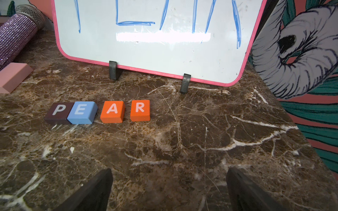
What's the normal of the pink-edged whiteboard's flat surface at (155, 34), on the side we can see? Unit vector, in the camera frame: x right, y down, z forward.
[-0.05, 0.29, -0.96]
